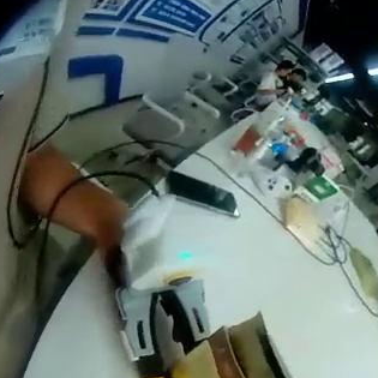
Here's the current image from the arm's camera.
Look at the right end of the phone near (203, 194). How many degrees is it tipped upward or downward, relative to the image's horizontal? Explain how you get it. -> Ends: right (242, 209); left (165, 180)
Result: 20° down.
